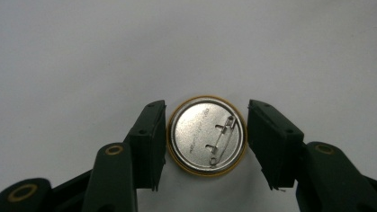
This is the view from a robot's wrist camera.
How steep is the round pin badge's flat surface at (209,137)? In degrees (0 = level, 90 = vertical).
2°.
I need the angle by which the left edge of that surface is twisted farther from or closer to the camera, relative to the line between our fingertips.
1° closer to the camera.
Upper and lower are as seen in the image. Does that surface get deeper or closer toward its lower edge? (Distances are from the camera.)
Closer.
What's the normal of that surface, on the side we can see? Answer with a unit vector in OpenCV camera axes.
x=0.02, y=-0.32, z=-0.95
